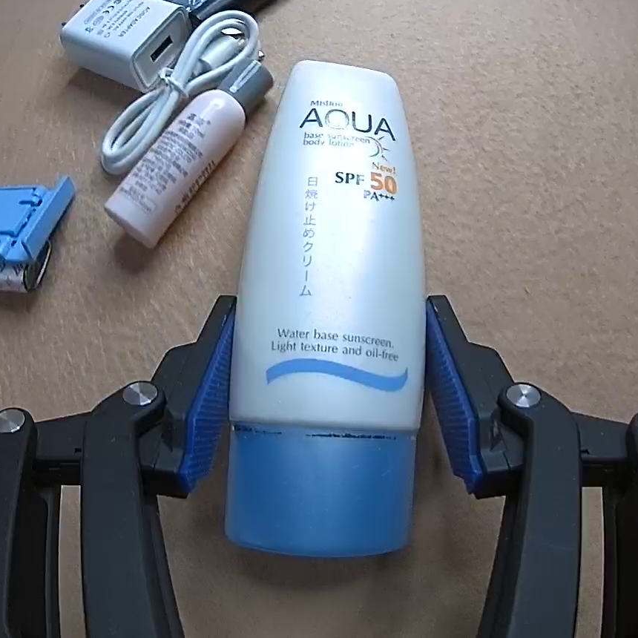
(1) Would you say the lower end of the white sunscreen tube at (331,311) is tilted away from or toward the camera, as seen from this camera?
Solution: Toward.
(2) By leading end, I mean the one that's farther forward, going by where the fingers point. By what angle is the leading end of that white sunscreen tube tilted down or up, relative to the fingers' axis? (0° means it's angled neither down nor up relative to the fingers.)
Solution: Up by 44 degrees.
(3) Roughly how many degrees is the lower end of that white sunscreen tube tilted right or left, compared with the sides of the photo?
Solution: Left by 1 degree.
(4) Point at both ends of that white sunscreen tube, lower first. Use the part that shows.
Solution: (324,556) and (336,62)
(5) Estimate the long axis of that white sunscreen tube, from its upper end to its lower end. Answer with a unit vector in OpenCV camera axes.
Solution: x=-0.03, y=0.97, z=-0.25
